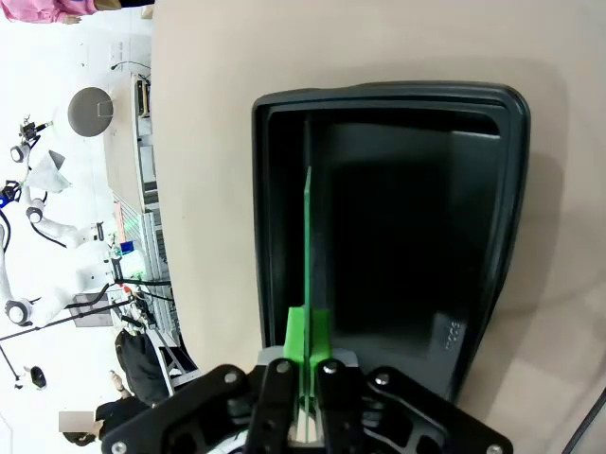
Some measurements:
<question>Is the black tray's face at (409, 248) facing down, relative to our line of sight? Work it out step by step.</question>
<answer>Normal (right, down, forward): [-0.78, 0.19, -0.60]
Result: Yes</answer>
